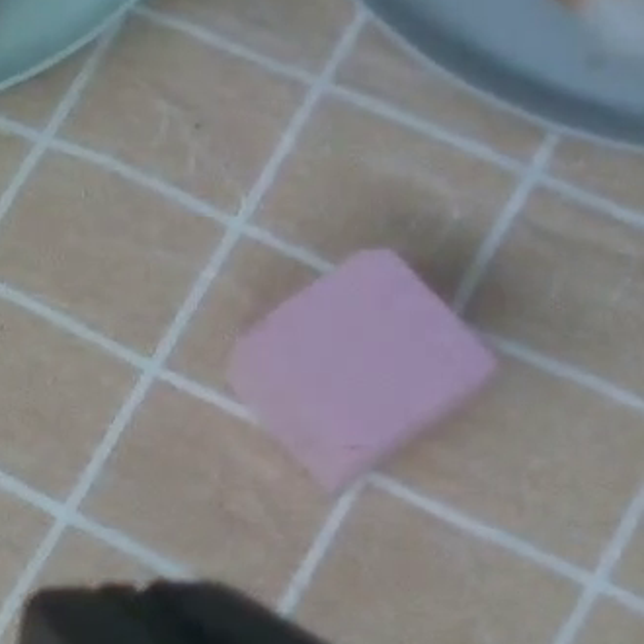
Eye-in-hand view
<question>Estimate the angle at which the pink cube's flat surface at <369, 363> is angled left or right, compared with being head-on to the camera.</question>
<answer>8° right</answer>
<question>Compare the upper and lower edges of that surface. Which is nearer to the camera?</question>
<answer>the lower edge</answer>
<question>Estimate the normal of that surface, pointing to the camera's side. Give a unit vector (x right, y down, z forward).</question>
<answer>(0.12, -0.29, -0.95)</answer>
